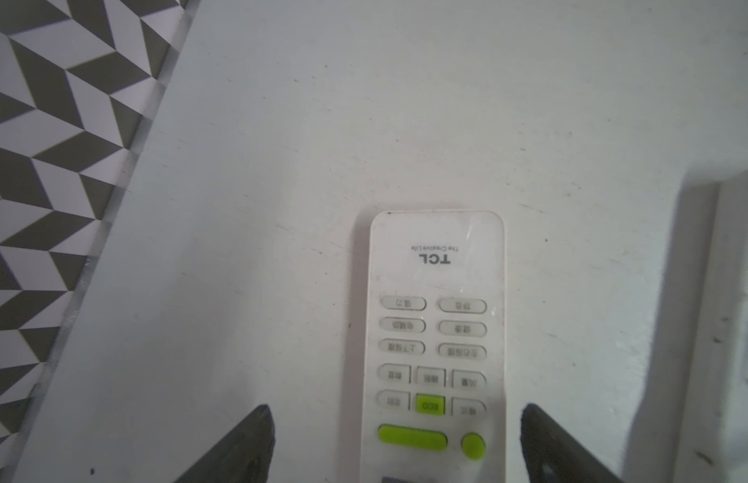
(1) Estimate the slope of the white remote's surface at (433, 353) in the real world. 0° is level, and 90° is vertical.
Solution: 0°
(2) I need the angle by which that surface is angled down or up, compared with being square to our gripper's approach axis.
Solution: up by 34°
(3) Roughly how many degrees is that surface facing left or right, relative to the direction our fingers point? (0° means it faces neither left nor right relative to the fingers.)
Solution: left by 16°
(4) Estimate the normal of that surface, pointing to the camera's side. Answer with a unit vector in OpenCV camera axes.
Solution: [-0.27, -0.19, -0.95]
